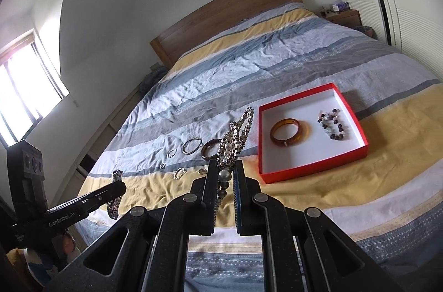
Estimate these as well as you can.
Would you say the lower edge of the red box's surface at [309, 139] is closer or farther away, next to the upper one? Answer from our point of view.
closer
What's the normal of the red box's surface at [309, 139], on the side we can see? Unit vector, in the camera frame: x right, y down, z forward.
x=-0.49, y=-0.60, z=-0.63
